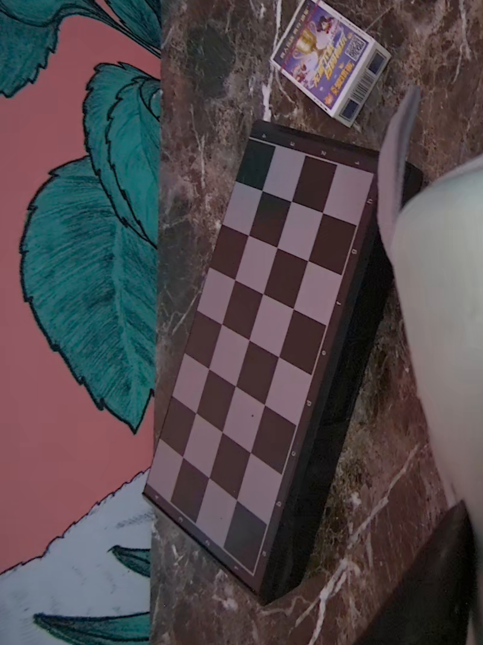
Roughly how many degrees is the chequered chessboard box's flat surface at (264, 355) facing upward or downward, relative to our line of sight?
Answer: 0°
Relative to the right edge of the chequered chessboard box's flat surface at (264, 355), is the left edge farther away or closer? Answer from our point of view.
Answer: farther away
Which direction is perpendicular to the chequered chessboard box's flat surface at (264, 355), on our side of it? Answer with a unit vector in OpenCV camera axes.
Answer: x=-0.84, y=-0.06, z=-0.54
